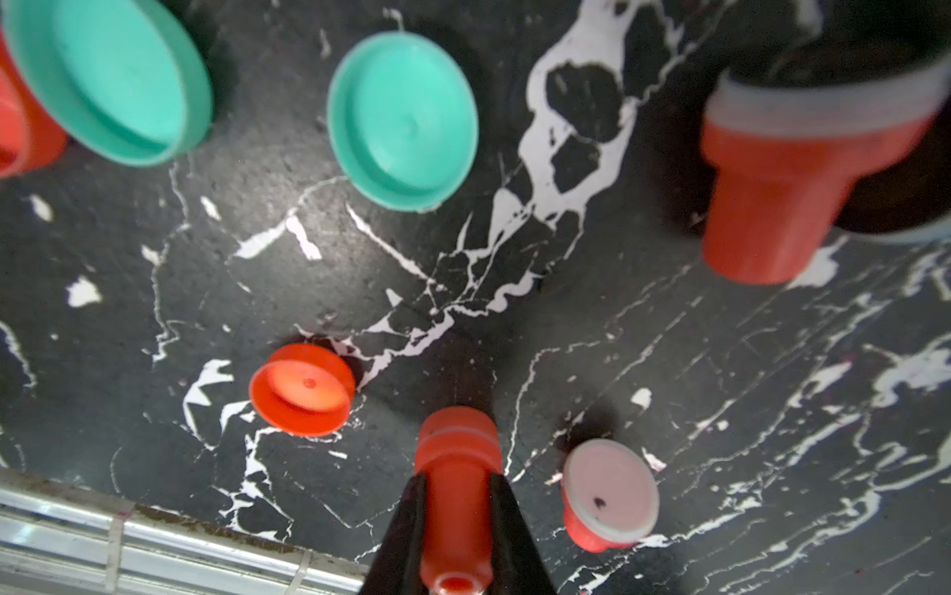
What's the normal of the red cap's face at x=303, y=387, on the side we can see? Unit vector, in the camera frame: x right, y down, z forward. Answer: x=-0.02, y=0.55, z=-0.83
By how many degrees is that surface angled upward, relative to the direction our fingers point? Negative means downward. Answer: -8
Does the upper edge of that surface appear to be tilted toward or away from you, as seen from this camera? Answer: Toward
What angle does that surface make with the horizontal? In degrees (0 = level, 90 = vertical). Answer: 5 degrees
